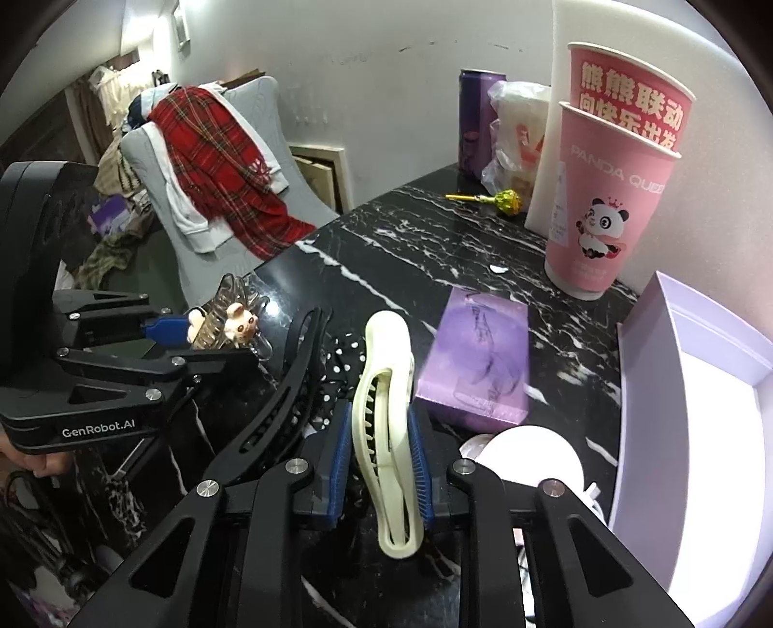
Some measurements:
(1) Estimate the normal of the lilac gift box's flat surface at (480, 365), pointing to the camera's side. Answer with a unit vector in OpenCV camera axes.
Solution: (-0.08, -0.66, -0.74)
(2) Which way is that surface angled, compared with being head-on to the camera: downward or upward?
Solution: up
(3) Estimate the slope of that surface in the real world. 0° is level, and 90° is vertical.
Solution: 1°
